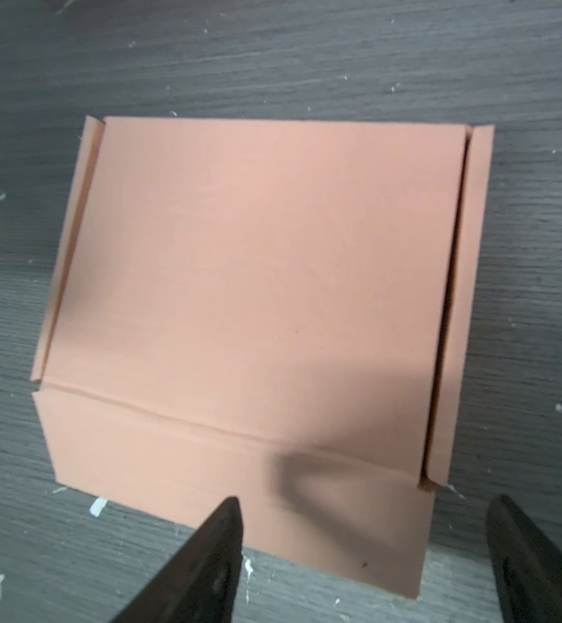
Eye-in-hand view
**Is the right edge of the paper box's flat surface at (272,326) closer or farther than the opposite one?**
closer

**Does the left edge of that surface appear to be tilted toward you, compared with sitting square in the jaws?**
no

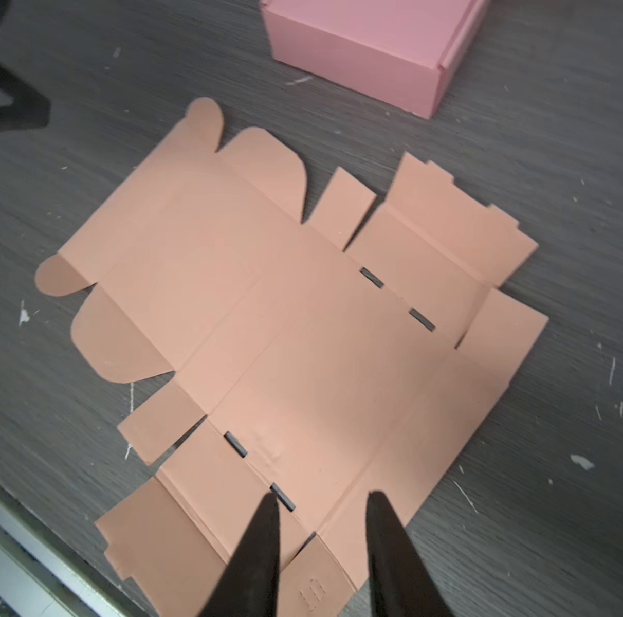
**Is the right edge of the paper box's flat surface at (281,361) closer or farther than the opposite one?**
closer

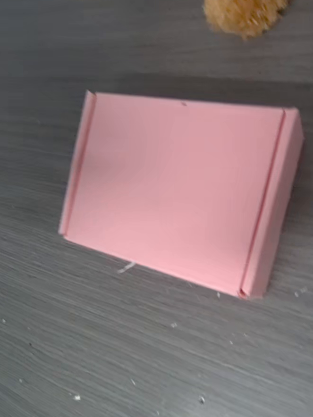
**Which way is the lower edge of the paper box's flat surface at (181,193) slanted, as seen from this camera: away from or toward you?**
toward

